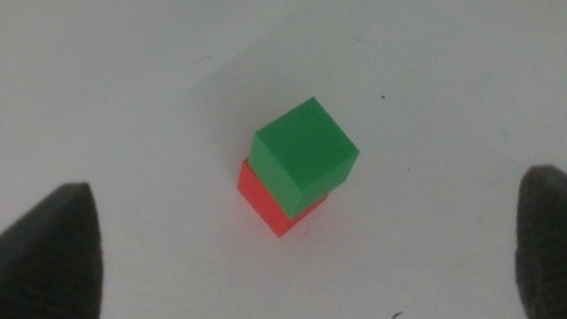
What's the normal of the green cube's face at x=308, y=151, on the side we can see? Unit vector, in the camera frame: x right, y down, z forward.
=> [0.12, -0.33, -0.93]
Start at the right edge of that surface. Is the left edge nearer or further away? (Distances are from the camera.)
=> Nearer
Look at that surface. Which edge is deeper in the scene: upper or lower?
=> The upper edge
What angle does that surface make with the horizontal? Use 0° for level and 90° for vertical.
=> 9°
